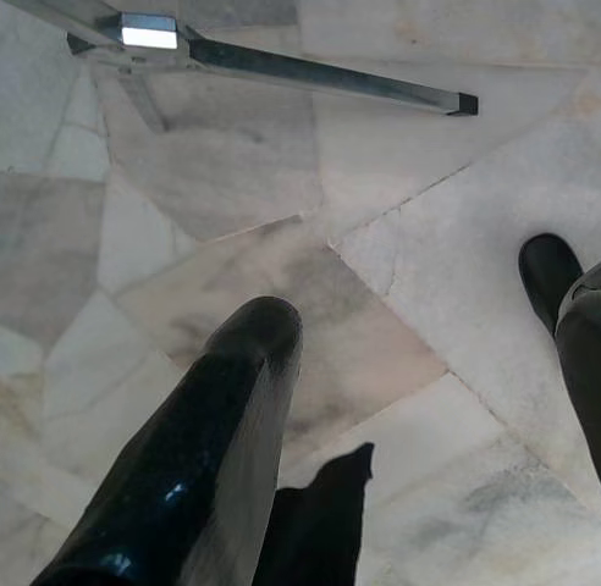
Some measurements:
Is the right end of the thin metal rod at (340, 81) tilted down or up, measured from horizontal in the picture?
down

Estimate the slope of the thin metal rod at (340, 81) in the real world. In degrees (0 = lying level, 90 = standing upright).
56°

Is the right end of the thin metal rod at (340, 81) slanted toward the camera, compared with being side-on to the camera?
no

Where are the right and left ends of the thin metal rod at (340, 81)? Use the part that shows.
(478, 108) and (189, 52)

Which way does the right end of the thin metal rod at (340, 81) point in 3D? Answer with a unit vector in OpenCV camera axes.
[0.81, -0.15, 0.57]

